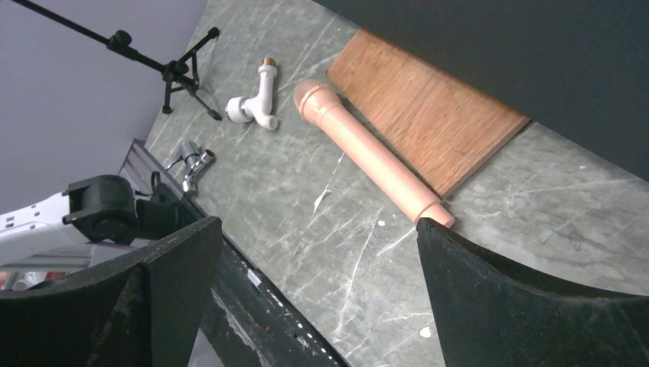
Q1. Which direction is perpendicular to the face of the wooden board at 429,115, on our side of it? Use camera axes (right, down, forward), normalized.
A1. (-0.61, -0.21, -0.76)

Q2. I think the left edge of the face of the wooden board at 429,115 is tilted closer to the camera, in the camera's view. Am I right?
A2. nope

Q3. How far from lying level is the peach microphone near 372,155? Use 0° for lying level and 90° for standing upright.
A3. 5°

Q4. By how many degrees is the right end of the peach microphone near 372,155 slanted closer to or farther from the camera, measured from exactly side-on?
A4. closer by 32°

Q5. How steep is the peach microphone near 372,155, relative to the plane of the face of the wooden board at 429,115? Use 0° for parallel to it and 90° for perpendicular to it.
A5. 5°

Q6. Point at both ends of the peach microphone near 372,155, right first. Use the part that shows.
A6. 446,229 and 298,84

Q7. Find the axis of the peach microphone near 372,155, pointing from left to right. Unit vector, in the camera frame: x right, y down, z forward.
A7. (0.56, 0.65, -0.51)

